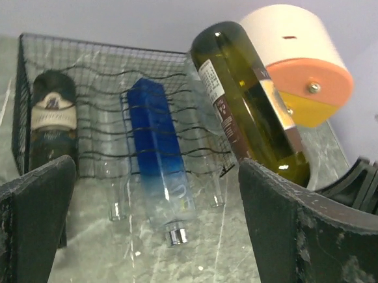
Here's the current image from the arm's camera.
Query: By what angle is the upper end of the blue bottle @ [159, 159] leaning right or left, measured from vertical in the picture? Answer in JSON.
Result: {"direction": "left", "degrees": 11}
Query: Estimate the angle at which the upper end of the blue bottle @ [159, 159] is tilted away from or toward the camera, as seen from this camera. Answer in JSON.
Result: {"direction": "away", "degrees": 24}
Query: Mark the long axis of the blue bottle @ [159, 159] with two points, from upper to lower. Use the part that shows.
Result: [143, 78] and [176, 245]
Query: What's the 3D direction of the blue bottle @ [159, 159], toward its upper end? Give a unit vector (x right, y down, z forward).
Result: x=-0.22, y=-0.89, z=0.41
